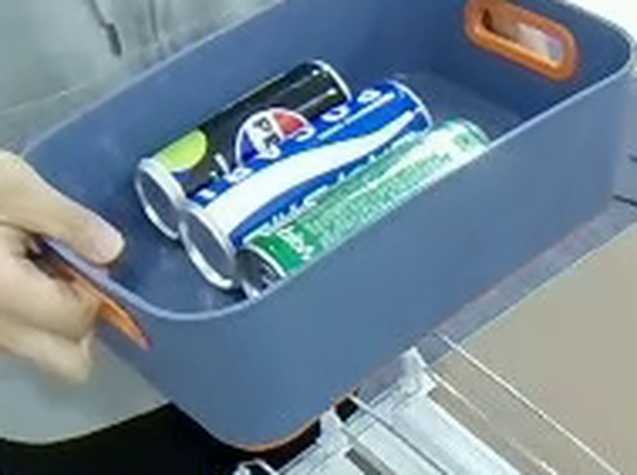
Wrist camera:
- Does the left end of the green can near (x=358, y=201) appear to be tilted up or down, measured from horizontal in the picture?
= down
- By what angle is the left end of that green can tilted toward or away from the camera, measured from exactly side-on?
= toward by 26 degrees
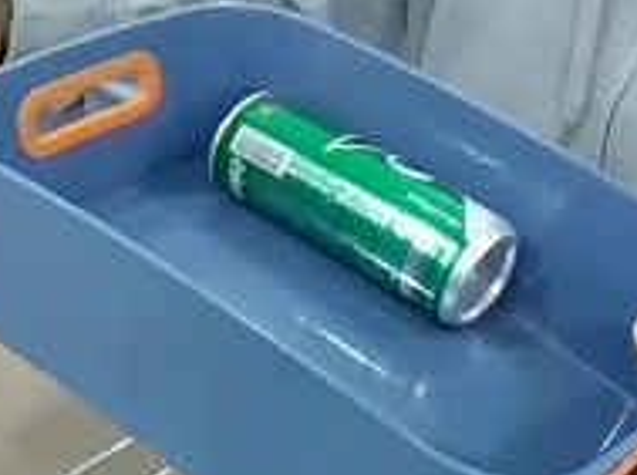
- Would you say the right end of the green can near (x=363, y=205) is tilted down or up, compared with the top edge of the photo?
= down
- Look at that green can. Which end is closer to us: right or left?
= right
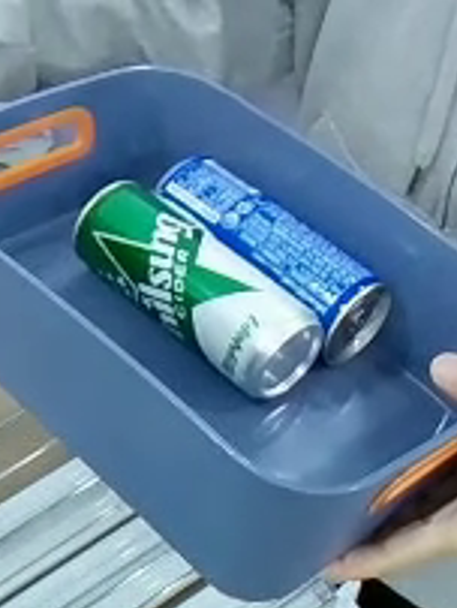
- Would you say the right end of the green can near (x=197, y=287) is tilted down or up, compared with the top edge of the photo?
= down
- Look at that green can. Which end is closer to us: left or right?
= right
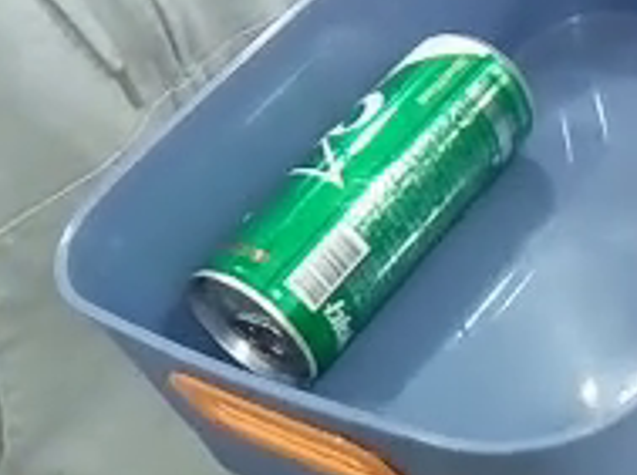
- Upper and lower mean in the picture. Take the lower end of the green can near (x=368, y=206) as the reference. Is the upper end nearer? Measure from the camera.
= no
